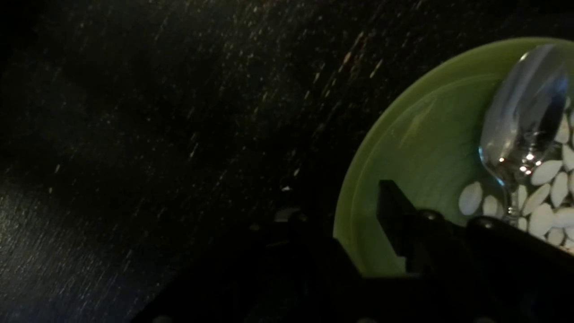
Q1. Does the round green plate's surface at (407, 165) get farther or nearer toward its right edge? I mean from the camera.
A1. farther

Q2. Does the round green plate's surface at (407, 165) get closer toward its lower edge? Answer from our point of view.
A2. no

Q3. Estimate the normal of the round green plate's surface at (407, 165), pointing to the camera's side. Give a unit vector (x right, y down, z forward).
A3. (0.09, 0.22, -0.97)

